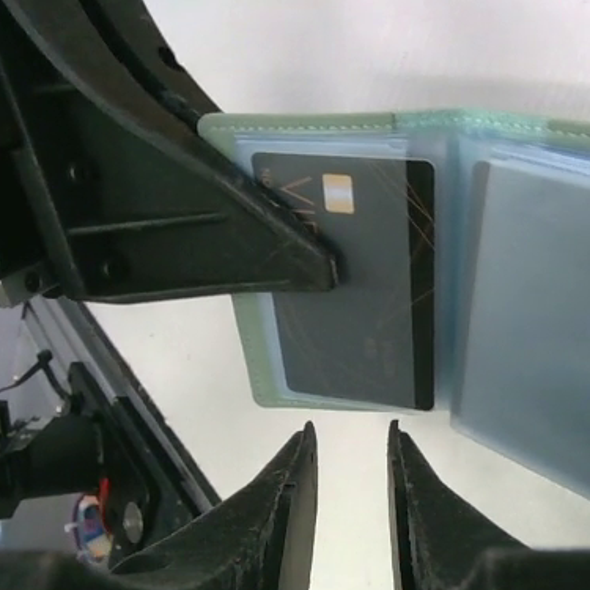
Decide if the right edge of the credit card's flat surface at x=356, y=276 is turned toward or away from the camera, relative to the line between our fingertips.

Toward

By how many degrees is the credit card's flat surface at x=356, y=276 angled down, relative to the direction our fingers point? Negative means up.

-16

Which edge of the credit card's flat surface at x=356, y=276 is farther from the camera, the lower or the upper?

Lower

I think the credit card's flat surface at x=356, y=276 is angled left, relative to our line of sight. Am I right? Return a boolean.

True

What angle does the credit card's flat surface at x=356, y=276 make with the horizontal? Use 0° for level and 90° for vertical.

40 degrees

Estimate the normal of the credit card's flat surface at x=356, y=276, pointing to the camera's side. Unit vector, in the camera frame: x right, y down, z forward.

x=-0.42, y=0.44, z=-0.79

